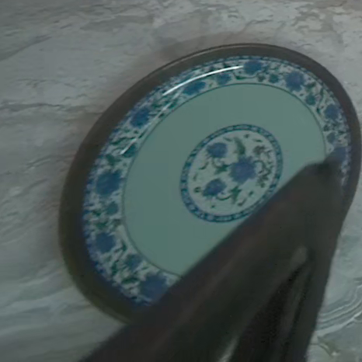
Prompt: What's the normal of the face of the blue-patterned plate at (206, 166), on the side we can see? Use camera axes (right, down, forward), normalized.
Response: [-0.02, -0.27, -0.96]

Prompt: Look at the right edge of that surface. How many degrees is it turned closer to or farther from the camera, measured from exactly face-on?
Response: 0 degrees.

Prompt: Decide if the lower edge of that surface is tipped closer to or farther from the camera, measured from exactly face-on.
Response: Closer.

